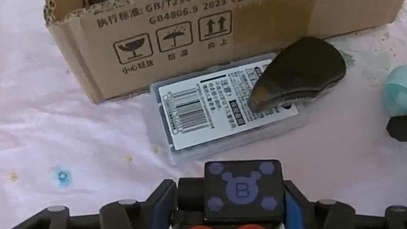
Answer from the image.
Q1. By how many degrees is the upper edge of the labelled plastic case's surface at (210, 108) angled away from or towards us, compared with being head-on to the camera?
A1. 30 degrees away.

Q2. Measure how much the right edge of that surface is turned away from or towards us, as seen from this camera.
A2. 1 degree towards.

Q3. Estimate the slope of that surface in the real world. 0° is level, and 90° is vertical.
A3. 1 degree.

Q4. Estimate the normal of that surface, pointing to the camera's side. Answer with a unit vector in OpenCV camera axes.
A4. [-0.03, -0.48, -0.87]

